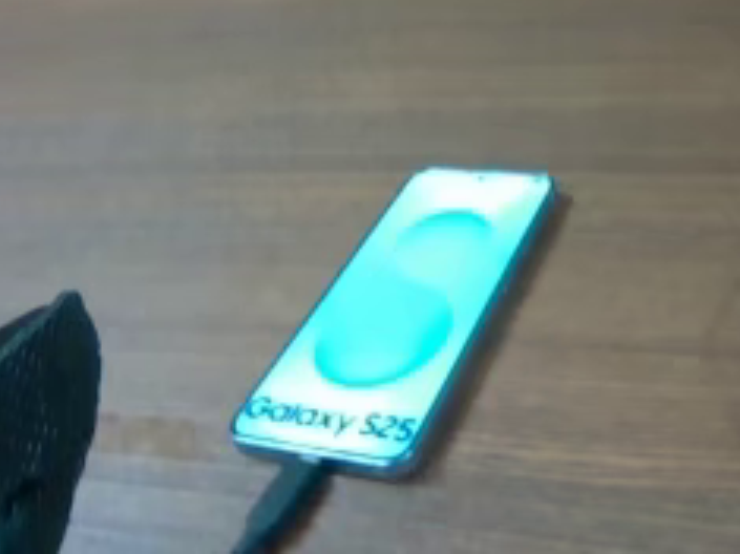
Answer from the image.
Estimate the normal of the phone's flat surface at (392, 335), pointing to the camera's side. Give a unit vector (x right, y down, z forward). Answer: x=-0.28, y=-0.75, z=-0.59
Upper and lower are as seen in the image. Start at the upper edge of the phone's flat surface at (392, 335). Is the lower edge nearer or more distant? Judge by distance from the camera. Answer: Nearer
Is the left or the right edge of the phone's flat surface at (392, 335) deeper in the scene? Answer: Left
